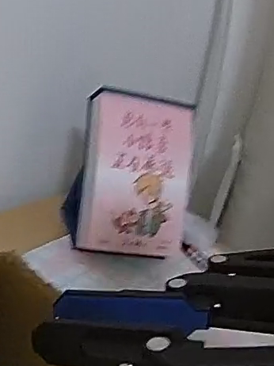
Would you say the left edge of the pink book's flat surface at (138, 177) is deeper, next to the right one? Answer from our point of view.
No.
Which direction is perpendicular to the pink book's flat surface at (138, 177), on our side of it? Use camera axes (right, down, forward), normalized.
(0.39, 0.02, -0.92)
